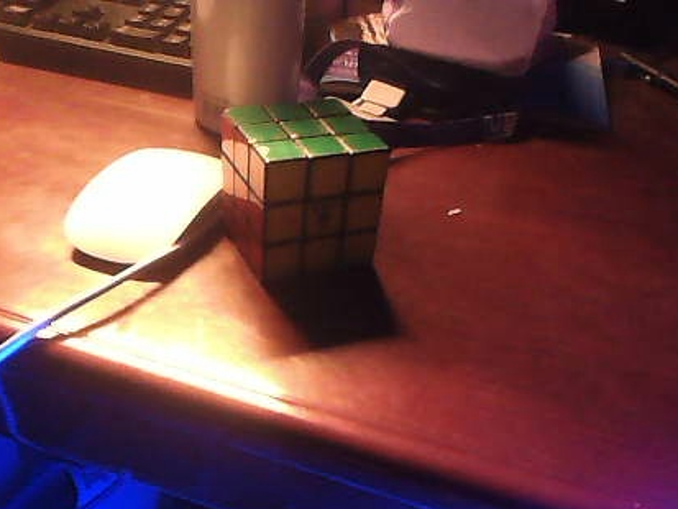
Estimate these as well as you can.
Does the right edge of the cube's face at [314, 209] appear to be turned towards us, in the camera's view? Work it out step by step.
Normal (right, down, forward): x=0.42, y=0.48, z=-0.77
Result: No.
